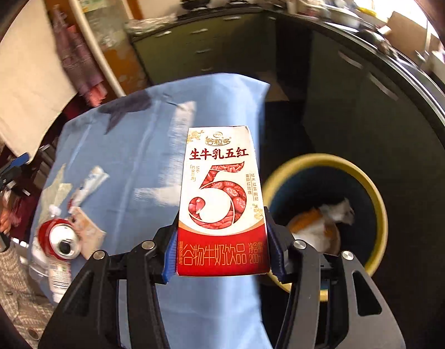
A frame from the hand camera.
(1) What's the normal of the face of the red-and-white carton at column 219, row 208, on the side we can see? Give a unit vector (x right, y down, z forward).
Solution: x=-0.01, y=-0.51, z=-0.86
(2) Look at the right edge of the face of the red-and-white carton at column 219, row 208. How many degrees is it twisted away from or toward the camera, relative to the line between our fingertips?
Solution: Toward the camera by 1°.
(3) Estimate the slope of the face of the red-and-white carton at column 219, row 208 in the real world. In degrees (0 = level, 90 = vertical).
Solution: 10°.
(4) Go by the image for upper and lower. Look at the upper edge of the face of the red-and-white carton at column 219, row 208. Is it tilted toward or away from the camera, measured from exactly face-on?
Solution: Away from the camera.
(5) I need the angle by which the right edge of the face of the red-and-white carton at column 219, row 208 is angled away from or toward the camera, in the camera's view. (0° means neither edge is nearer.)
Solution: Toward the camera by 1°.
